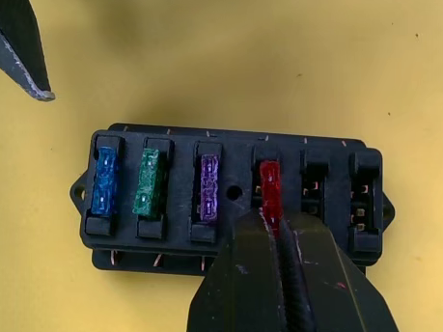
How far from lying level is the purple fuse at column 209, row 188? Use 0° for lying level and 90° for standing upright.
5°
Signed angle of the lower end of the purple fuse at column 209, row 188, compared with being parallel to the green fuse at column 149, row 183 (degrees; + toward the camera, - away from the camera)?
4
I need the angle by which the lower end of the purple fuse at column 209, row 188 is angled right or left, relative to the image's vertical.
2° left
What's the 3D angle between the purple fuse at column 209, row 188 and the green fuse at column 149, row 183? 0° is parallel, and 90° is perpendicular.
5°
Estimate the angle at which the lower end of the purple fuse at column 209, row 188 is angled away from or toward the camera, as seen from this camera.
15° toward
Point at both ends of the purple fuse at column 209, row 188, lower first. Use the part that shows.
column 208, row 221 and column 210, row 155
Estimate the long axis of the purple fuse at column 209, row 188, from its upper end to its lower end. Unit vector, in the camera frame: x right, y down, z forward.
x=-0.03, y=0.95, z=-0.31
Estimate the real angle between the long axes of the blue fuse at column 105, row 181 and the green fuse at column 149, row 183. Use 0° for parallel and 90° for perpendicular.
3°
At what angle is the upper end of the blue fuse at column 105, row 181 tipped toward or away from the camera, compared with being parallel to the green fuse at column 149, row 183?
2° away
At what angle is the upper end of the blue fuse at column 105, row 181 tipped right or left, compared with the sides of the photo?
5° right
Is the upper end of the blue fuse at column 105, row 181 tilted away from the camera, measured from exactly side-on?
yes
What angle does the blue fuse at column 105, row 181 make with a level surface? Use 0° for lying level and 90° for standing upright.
1°
